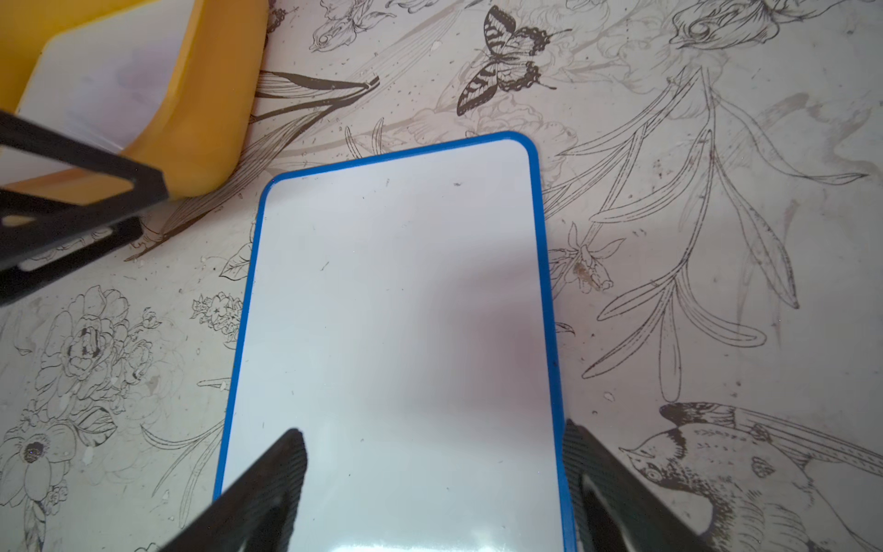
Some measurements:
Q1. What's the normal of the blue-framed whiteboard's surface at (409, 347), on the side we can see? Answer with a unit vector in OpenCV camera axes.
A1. x=-0.25, y=-0.25, z=-0.94

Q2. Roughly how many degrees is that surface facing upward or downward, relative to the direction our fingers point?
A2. upward by 42°

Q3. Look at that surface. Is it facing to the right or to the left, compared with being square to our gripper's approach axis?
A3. to the left

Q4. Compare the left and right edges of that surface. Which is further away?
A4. the left edge

